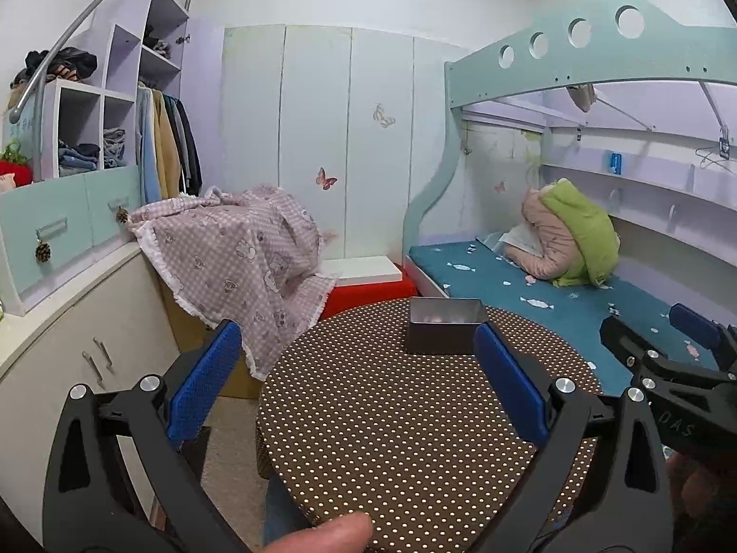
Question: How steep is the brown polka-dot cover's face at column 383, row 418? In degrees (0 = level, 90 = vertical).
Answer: 0°

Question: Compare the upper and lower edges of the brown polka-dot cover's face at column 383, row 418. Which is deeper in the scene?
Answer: upper

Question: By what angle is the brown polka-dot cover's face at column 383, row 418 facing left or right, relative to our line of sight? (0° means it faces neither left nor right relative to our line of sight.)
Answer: 4° right

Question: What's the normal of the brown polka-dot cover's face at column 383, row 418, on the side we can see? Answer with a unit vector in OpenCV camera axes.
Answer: [0.02, -0.92, -0.40]

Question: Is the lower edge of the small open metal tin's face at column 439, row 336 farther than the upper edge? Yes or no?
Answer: yes

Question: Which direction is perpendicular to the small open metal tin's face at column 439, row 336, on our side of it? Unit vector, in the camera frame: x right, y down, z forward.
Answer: [-0.11, 0.40, -0.91]

